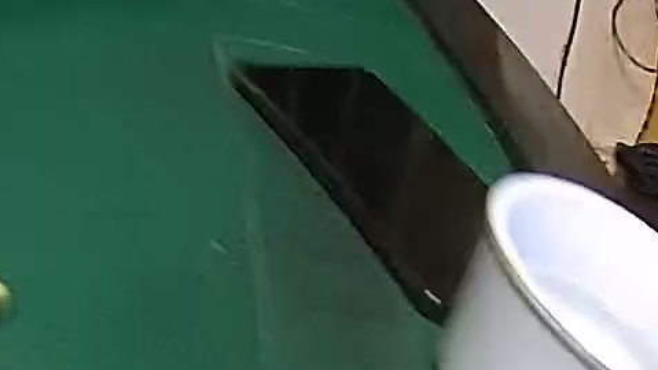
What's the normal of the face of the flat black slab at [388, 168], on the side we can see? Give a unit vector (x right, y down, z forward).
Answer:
[0.25, -0.82, -0.51]
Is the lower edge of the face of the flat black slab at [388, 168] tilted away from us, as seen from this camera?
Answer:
no
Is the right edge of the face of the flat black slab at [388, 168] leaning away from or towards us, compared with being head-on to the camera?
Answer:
away from us
